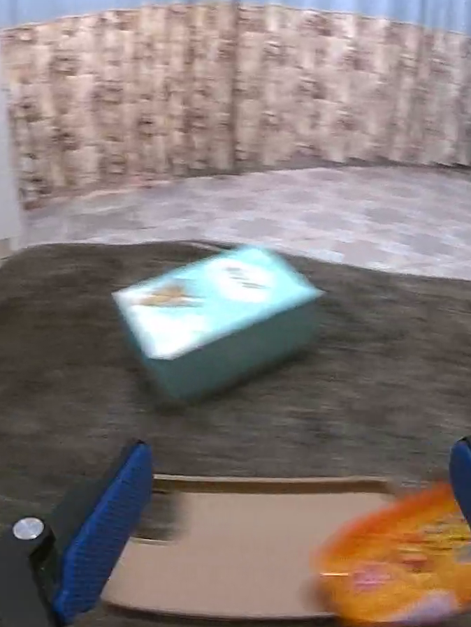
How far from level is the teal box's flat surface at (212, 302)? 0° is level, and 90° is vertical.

4°.

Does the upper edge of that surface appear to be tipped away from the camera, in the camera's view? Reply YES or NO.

YES

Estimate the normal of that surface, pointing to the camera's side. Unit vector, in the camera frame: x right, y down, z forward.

[-0.04, -0.75, -0.67]

